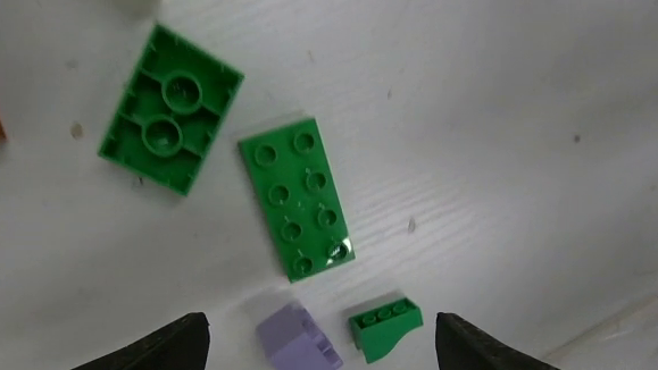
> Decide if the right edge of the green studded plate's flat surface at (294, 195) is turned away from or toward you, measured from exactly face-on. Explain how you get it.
Normal (right, down, forward): x=0.25, y=0.10, z=-0.96
Result: away
